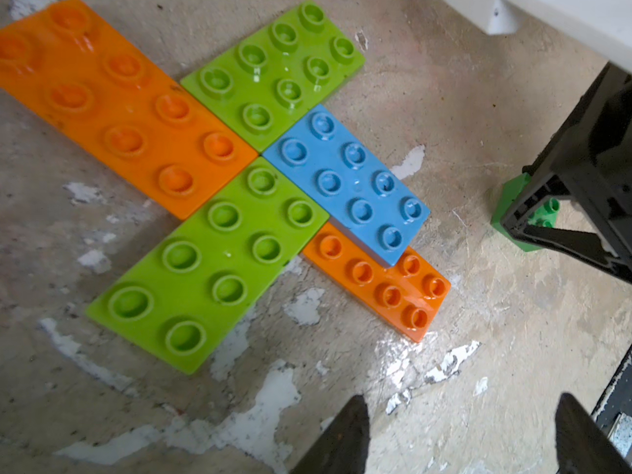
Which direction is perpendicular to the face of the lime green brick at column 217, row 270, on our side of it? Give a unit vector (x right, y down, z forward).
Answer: [0.13, -0.21, -0.97]
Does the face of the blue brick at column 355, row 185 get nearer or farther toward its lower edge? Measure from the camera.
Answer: Nearer.
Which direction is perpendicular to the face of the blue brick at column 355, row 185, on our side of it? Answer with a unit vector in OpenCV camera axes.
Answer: [0.16, -0.18, -0.97]
